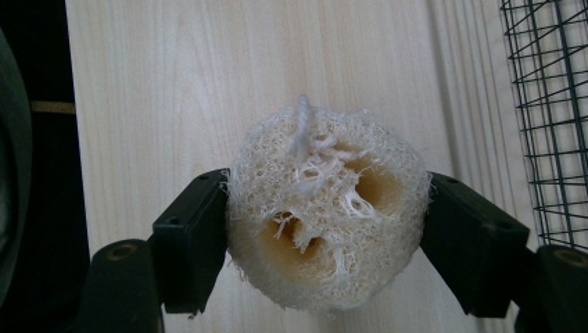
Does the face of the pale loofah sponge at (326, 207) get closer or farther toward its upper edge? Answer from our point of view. Closer.
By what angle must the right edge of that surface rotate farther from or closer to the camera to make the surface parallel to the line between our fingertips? Turn it 1° closer to the camera.
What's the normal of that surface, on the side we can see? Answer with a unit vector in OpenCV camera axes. x=0.02, y=0.16, z=-0.99
